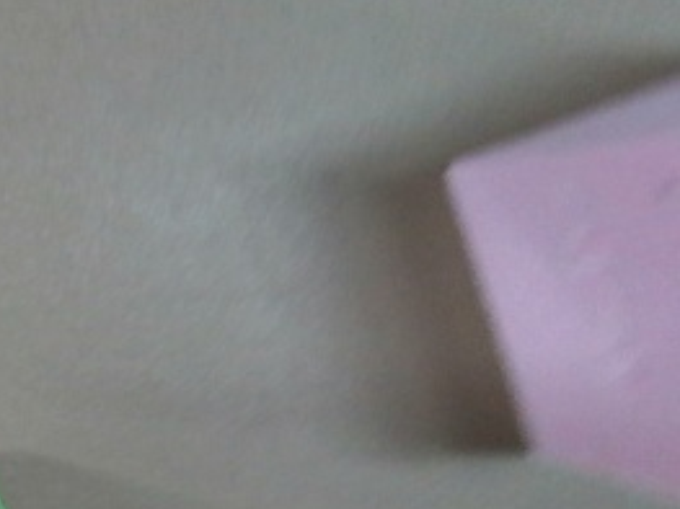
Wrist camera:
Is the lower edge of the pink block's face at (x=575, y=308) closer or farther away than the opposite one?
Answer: farther away
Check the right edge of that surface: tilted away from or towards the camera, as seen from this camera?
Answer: towards the camera
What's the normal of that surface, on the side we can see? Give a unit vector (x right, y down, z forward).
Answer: x=-0.88, y=0.31, z=-0.37
